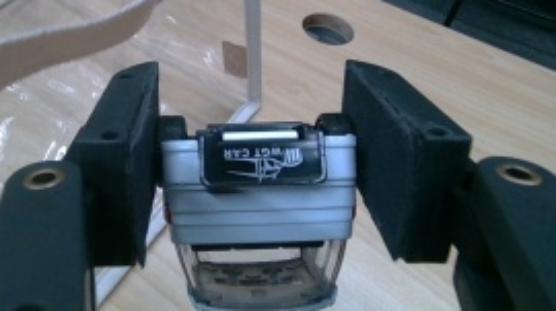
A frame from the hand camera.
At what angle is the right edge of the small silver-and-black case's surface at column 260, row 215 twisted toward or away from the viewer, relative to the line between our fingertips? 2 degrees toward the viewer
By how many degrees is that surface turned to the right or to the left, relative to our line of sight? 4 degrees to the right
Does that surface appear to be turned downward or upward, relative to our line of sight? downward
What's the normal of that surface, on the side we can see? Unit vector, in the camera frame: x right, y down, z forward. [0.10, 0.33, -0.94]
